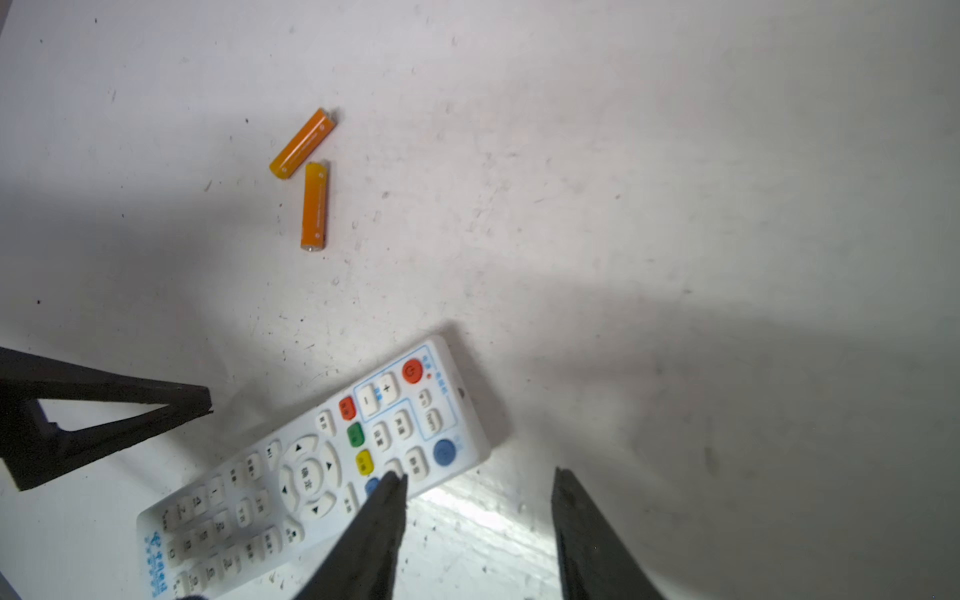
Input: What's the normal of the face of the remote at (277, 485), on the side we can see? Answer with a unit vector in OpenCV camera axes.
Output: [-0.29, -0.15, -0.95]
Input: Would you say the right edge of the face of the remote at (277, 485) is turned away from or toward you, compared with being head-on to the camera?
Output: Toward
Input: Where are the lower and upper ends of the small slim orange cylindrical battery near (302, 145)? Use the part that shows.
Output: (275, 175) and (328, 115)
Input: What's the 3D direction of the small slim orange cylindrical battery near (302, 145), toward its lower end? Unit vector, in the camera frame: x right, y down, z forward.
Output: [-0.75, 0.64, 0.15]
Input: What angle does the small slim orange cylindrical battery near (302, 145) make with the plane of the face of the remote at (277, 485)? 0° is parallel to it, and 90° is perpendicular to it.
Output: 1 degree
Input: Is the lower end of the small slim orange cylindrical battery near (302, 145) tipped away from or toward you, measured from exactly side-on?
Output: Away
